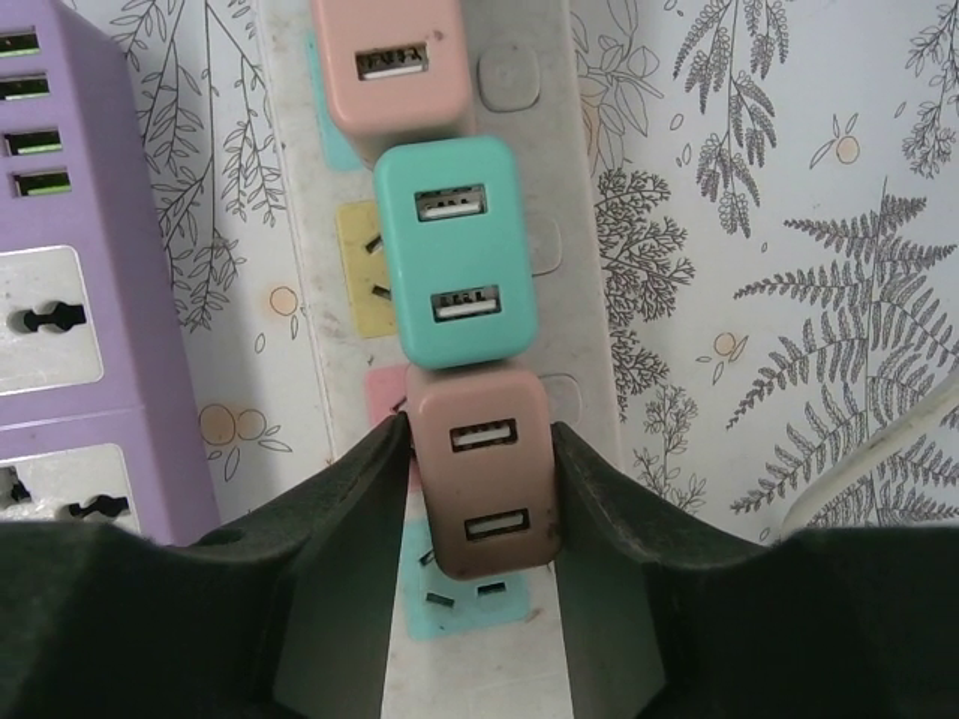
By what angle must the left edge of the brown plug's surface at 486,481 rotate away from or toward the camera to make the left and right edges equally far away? Turn it 7 deg away from the camera
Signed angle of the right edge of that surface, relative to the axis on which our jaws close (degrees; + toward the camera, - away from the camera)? -6
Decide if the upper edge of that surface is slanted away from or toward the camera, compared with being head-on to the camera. Toward
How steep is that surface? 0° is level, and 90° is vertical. 2 deg
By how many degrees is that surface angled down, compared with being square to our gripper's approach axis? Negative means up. -41
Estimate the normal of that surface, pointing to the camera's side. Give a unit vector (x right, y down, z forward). (0.10, 0.16, -0.98)
